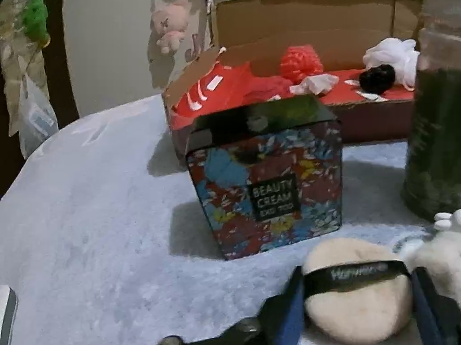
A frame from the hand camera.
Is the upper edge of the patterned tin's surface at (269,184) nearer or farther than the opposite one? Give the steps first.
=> Normal (right, down, forward): [0.07, 0.49, -0.87]
Result: nearer
